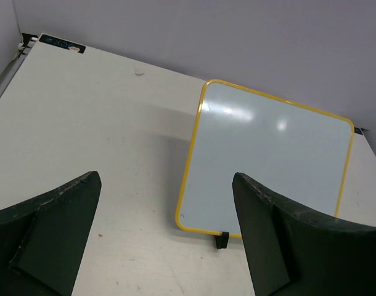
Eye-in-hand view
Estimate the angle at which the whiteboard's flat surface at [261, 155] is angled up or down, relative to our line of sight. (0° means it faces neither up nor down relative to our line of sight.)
Down by 4°

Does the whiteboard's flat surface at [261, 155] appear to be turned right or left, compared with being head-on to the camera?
Right

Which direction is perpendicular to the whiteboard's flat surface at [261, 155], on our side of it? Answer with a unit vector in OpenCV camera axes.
(0.28, 0.04, -0.96)

